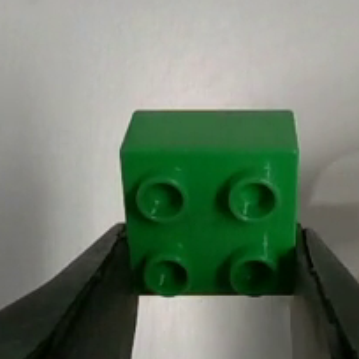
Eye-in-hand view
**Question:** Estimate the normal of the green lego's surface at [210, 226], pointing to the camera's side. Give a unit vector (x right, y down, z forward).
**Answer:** x=-0.09, y=0.38, z=-0.92

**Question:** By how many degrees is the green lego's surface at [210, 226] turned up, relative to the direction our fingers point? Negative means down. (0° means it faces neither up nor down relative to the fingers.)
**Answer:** 30

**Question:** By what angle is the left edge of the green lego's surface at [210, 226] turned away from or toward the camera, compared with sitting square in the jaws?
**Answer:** 0°.

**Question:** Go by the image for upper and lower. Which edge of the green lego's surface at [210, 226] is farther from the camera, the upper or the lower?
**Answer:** Lower.

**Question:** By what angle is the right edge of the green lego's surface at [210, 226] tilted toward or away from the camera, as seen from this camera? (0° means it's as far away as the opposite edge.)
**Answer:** Toward by 3°.

